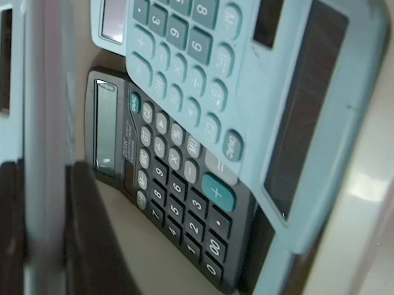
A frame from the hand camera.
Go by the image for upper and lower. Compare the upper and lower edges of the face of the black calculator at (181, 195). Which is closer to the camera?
the upper edge

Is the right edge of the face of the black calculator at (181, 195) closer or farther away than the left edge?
closer

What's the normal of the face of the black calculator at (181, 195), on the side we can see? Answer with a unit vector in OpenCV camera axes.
(-0.60, 0.44, -0.67)

